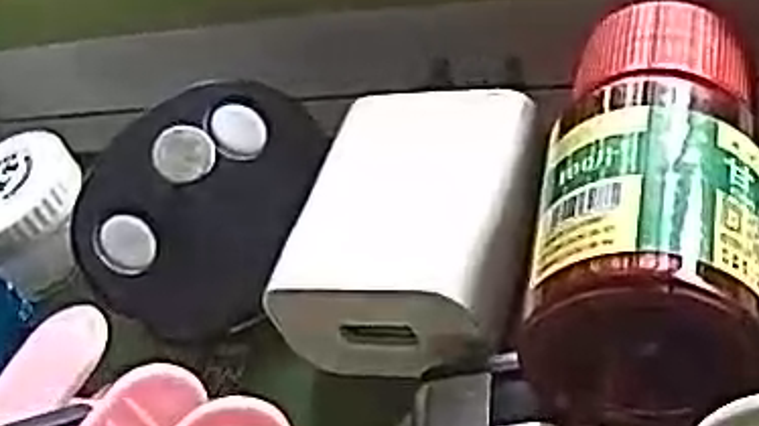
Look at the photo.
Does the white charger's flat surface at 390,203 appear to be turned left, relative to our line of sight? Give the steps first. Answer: Normal (right, down, forward): (-0.36, -0.67, -0.65)
Result: Yes.
